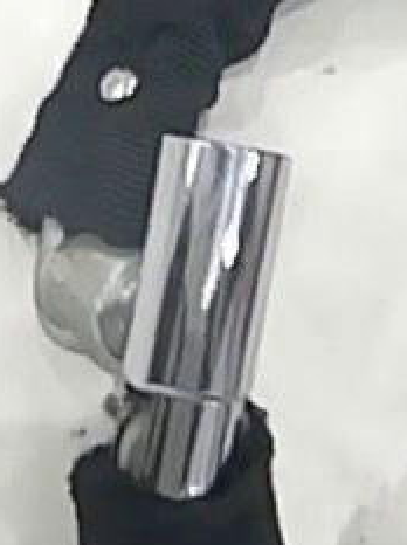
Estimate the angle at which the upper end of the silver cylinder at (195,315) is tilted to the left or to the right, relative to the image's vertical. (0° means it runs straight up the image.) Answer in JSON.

{"direction": "right", "degrees": 8}

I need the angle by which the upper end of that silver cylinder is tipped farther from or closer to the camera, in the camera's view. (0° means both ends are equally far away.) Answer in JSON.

{"direction": "closer", "degrees": 3}

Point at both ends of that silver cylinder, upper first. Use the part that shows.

(220,140) and (169,497)

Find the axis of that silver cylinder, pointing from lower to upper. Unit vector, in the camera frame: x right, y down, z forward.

[0.14, -0.99, -0.01]

